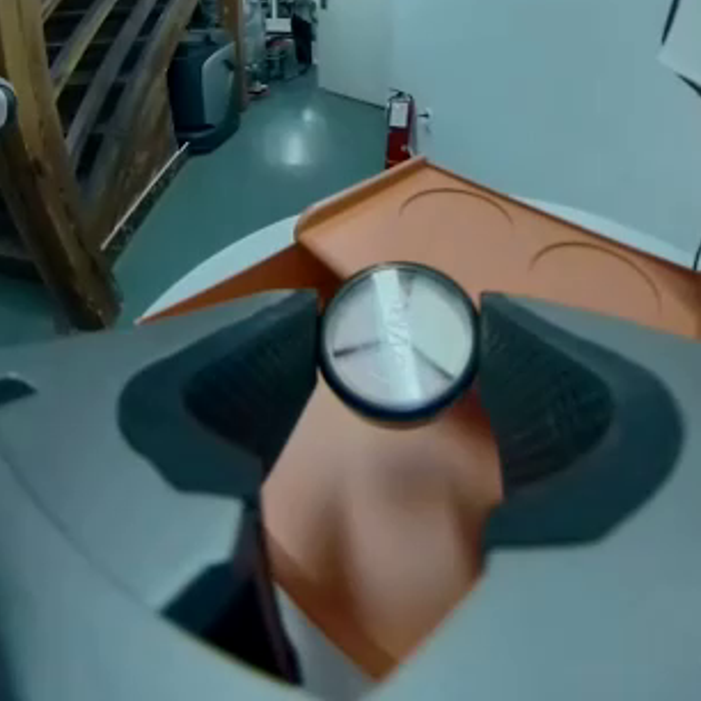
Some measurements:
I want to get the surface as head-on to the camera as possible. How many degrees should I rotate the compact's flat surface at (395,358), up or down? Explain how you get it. Normal (right, down, forward): x=0.01, y=-0.04, z=-1.00
Result: Turn it 1° down.
